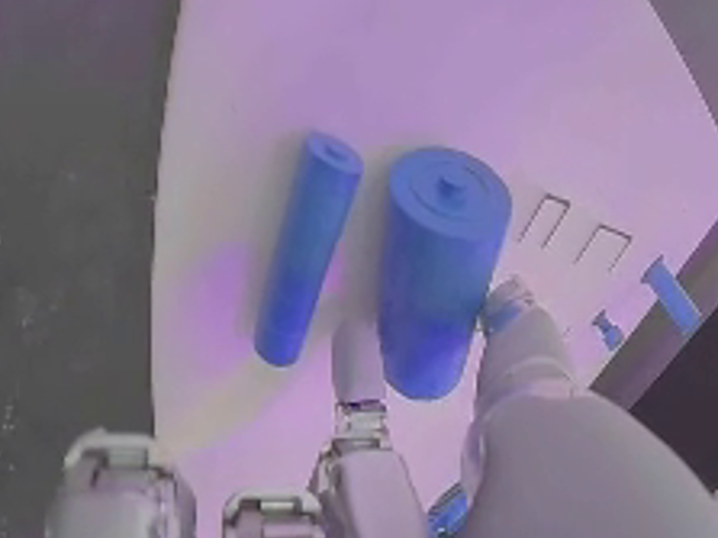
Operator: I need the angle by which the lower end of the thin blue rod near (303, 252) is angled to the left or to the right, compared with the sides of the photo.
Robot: 16° left.
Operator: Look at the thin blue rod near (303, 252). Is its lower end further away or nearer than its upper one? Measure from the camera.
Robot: Further away.
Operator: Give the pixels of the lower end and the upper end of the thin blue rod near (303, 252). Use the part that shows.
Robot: (272, 364) and (338, 141)
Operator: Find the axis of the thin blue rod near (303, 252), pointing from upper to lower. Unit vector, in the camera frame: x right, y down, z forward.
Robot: (-0.36, 0.78, 0.50)
